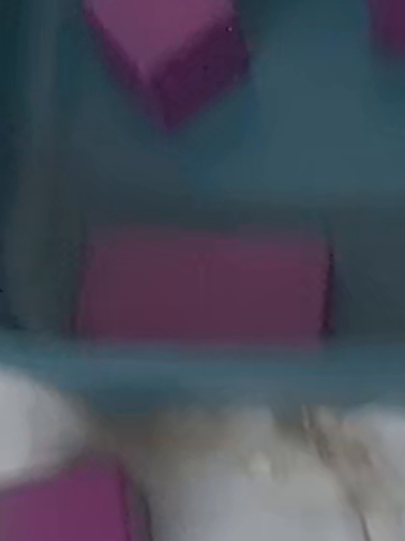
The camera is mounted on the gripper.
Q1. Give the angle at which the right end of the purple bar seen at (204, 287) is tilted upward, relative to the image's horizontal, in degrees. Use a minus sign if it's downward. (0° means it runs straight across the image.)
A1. -2

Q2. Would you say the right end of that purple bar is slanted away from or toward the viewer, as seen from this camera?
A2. toward

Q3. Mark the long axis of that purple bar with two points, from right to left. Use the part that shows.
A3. (330, 291) and (76, 284)

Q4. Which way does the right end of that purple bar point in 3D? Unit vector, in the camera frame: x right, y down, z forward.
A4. [0.98, 0.02, -0.18]

